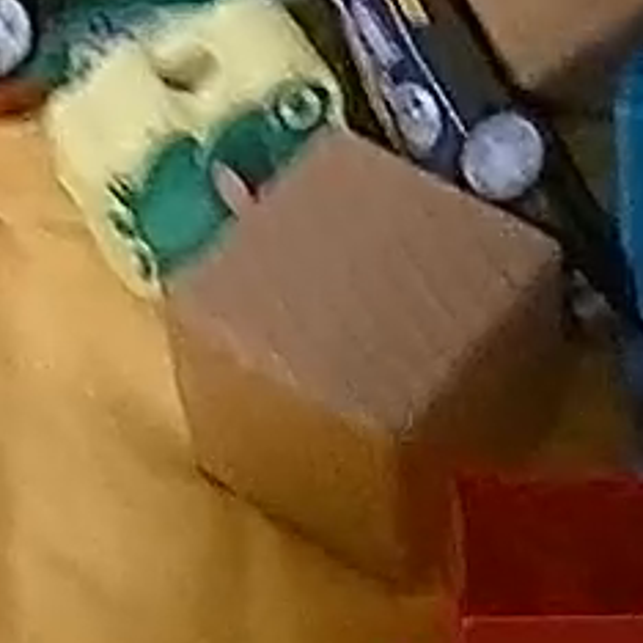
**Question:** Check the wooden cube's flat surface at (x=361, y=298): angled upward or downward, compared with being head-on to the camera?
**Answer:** up

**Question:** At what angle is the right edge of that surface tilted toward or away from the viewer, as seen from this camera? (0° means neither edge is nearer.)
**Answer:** 4 deg toward

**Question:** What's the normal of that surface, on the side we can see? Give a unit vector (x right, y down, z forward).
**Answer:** x=-0.07, y=-0.58, z=-0.81

